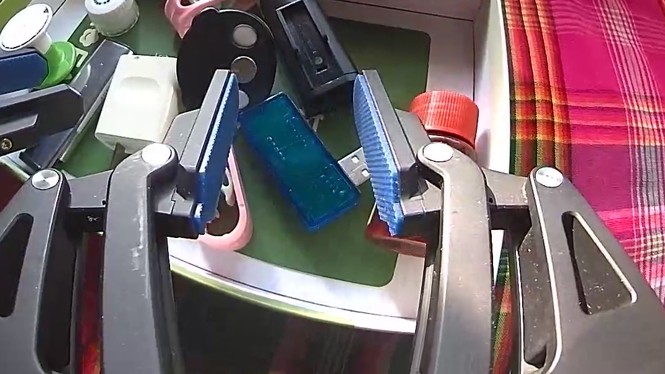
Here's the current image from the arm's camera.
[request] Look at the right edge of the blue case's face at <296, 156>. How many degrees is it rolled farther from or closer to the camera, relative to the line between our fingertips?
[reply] closer to the camera by 5°
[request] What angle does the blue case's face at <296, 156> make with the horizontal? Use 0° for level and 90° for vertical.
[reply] 7°
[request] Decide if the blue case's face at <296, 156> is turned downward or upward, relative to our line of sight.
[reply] upward
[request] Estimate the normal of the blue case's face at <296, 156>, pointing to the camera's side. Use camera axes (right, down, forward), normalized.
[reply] [0.01, -0.15, -0.99]
